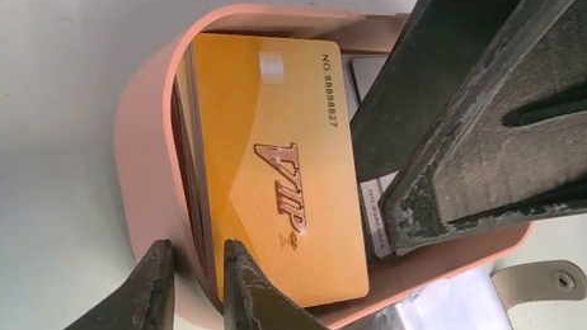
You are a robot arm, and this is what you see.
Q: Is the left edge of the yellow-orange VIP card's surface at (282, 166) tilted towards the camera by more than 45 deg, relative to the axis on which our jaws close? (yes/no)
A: No.
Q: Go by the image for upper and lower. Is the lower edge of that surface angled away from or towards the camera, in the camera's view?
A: Towards.
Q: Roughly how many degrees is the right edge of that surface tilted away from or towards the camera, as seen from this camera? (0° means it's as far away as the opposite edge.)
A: Away by 31 deg.
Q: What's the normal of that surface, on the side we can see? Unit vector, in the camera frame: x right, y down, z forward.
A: x=0.53, y=-0.14, z=-0.84
